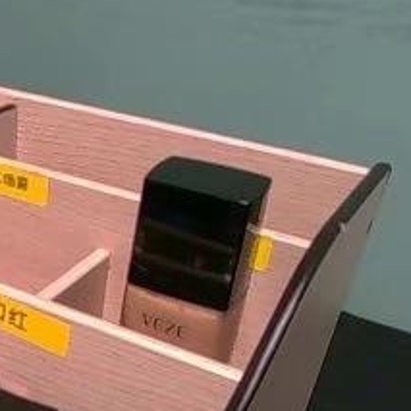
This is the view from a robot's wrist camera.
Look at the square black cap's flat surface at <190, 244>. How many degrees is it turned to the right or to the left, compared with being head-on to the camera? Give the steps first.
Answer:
Normal (right, down, forward): (-0.27, 0.32, -0.91)
Result: 18 degrees left
